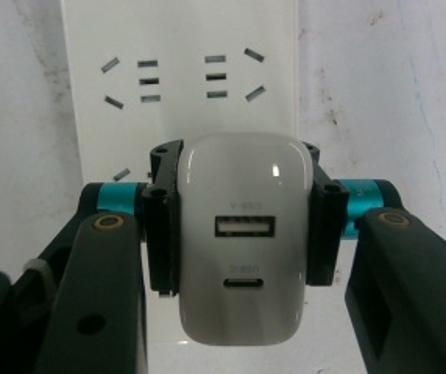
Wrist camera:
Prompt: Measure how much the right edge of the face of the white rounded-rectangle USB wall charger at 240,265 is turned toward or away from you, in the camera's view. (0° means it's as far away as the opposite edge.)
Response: 4° away

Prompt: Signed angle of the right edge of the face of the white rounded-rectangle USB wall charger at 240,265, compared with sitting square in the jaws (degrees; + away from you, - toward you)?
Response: -2

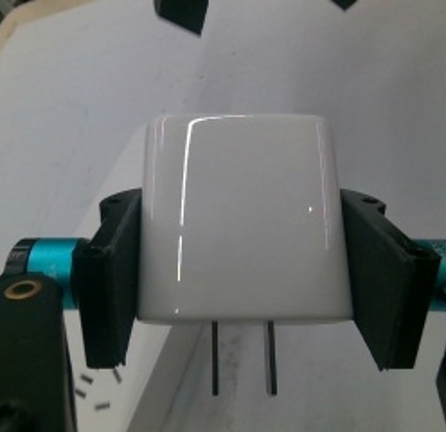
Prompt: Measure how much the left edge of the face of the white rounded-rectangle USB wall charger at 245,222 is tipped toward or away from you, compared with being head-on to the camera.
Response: 4° toward

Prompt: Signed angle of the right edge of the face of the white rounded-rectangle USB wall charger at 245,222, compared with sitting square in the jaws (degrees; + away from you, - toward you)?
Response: -2

